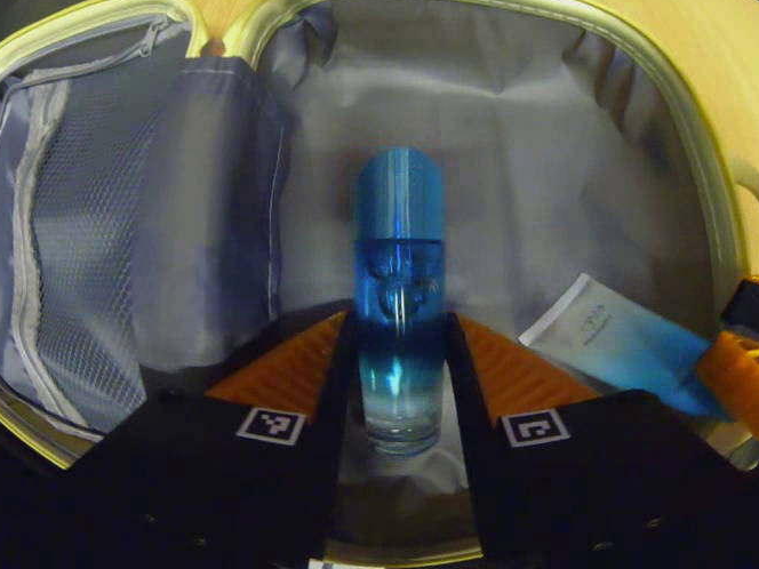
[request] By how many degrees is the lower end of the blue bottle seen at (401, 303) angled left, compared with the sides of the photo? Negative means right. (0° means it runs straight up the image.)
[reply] -1
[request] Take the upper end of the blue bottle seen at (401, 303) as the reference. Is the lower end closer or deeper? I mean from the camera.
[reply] Deeper.
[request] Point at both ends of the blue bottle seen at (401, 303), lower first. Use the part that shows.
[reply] (402, 455) and (399, 147)
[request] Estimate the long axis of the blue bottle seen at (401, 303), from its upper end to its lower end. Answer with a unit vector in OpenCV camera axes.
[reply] x=0.00, y=1.00, z=0.07
